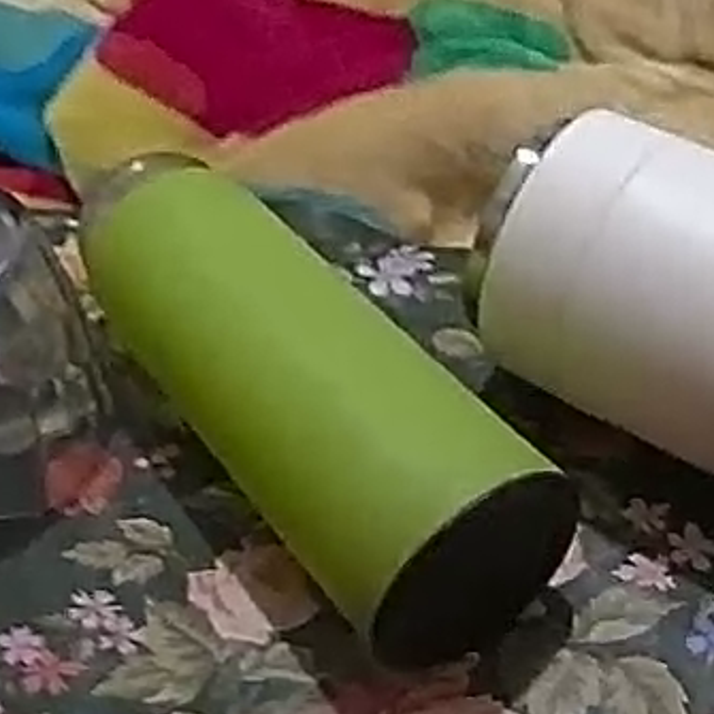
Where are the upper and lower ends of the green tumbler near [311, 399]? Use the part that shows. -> [116, 169] and [510, 624]
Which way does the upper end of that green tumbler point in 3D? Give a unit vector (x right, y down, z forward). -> [-0.55, -0.60, 0.58]
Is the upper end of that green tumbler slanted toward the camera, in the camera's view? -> no
